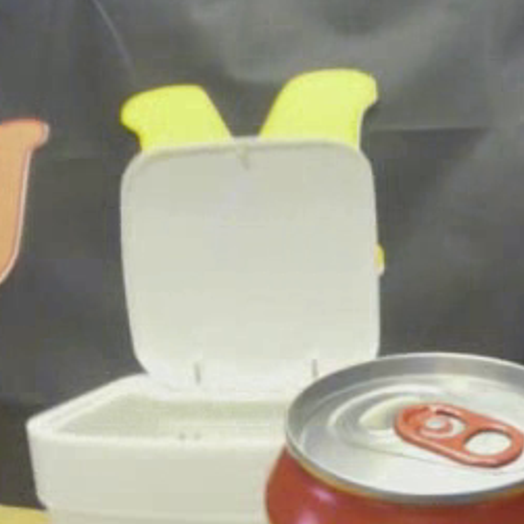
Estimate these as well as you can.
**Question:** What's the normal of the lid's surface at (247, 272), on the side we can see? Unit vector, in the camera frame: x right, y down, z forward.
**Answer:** (-0.16, 0.03, -0.99)

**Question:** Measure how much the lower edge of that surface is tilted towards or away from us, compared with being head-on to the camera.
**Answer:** away from us by 3°

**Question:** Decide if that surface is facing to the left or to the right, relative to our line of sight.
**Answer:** to the left

